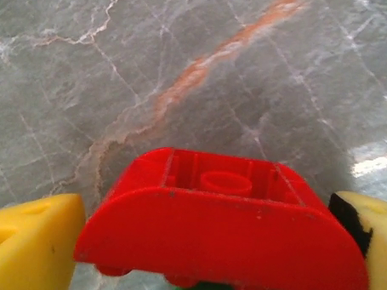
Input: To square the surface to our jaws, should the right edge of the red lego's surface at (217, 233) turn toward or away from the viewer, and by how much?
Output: 0 deg
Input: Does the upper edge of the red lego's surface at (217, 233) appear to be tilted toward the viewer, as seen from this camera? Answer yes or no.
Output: yes
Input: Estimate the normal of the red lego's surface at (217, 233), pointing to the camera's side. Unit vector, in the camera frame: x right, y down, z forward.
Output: [-0.04, 0.22, -0.98]
